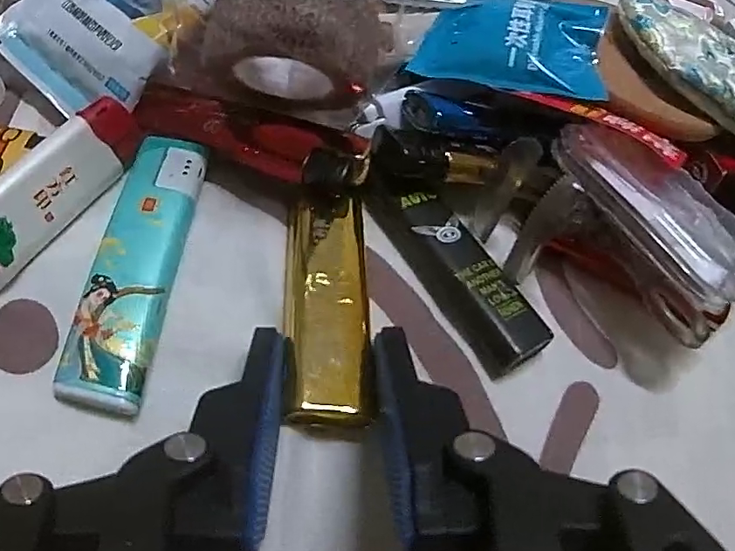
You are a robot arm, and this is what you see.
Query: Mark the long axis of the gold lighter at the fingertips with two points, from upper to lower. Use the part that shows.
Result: (324, 196) and (330, 427)
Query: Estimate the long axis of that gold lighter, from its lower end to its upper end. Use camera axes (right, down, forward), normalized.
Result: [-0.07, -0.84, 0.54]
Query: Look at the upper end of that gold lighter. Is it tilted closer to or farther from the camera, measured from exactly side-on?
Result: farther from the camera
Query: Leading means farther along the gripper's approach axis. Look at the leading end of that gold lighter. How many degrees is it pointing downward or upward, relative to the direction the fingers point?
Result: upward by 35°
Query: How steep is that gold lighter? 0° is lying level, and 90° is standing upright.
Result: 3°
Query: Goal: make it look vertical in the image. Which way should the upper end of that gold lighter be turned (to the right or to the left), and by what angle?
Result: turn it to the right by 2°
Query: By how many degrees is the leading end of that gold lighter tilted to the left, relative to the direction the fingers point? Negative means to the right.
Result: 1
